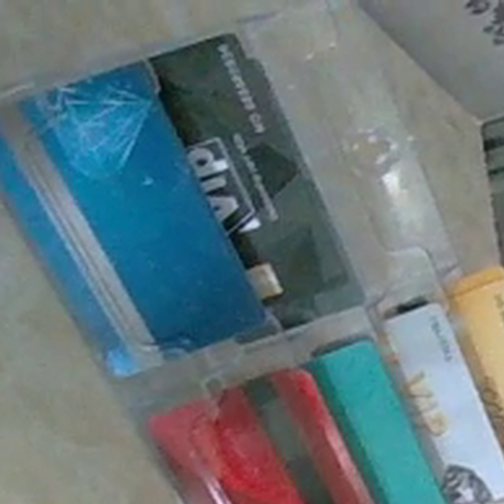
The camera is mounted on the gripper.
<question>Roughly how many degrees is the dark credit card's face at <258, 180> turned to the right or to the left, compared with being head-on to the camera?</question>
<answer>left by 1°</answer>
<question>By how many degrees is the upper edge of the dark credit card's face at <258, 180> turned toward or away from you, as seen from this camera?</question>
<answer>toward by 3°</answer>
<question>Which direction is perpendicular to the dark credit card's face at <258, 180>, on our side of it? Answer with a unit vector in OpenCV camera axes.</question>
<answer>(-0.03, 0.11, -0.99)</answer>
